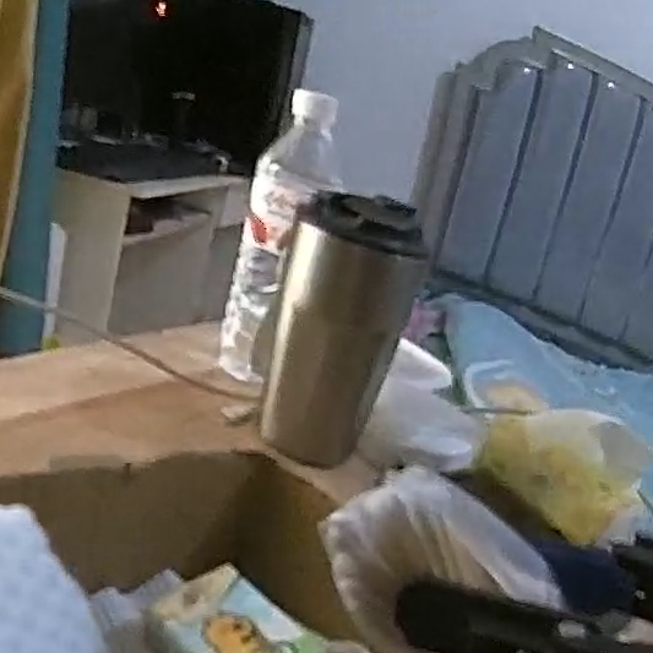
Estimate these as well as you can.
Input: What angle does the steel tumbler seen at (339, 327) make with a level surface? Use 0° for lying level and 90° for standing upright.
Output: 86°.
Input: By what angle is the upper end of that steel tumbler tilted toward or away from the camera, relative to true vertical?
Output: 3° toward the camera.
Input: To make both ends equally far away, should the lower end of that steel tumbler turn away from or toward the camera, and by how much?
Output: Turn it 19° toward the camera.
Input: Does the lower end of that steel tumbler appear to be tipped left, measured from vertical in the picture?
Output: Yes.
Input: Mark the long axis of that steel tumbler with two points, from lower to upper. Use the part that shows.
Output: (302, 462) and (370, 192)
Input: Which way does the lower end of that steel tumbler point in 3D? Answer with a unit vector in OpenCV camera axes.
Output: (-0.25, 0.91, 0.32)
